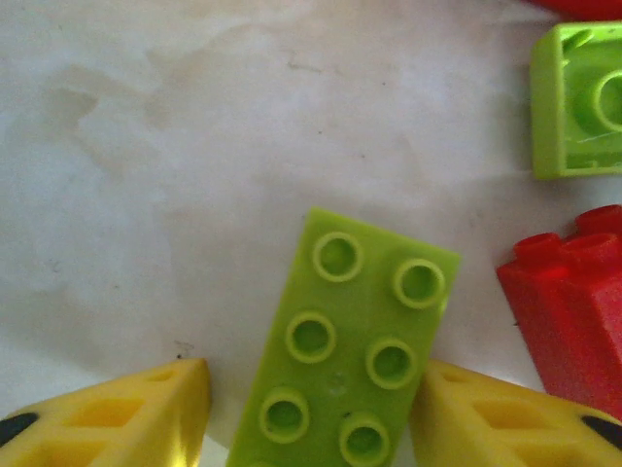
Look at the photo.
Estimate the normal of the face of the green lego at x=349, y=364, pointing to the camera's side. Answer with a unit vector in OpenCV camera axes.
[0.02, 0.04, -1.00]
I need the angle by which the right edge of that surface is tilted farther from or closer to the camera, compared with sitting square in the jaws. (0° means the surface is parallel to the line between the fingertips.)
0°
